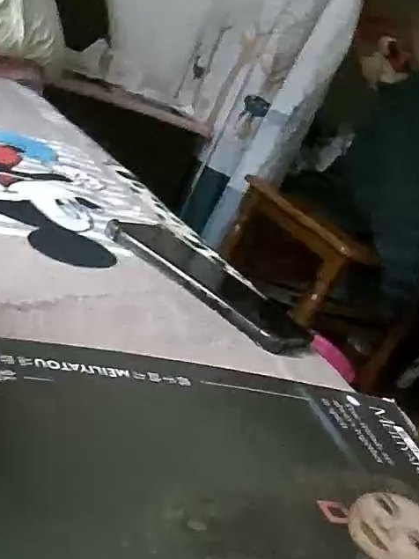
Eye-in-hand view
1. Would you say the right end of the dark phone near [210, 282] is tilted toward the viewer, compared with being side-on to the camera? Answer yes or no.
Yes
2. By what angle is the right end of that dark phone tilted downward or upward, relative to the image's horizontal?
Down by 36°
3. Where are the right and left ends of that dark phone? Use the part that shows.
[302, 354] and [115, 216]
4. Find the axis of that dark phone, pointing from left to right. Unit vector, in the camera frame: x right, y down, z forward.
[0.71, 0.53, -0.47]
